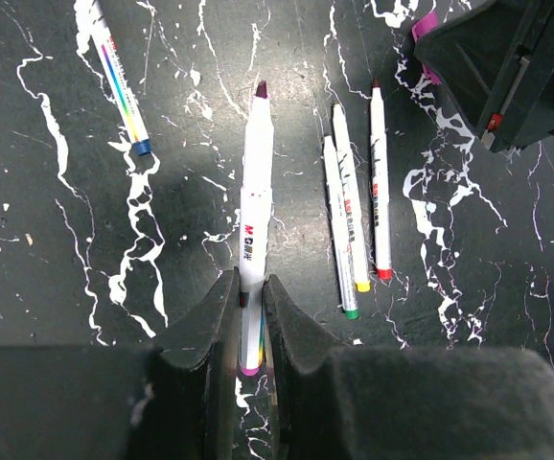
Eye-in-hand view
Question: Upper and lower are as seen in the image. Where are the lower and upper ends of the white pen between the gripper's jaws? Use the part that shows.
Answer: x=248, y=375 and x=263, y=81

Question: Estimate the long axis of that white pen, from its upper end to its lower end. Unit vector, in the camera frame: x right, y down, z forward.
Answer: [-0.07, 0.90, 0.43]

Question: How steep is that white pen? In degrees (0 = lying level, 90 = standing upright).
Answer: 14°

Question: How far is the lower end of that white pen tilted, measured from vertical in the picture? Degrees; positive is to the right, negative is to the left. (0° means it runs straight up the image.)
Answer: -3

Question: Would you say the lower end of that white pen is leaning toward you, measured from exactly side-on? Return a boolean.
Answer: false

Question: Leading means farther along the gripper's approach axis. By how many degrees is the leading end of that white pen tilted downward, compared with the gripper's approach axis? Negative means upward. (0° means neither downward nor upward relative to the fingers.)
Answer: -66

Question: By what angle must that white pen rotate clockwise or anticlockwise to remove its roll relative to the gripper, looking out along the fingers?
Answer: turn it anticlockwise by 3°

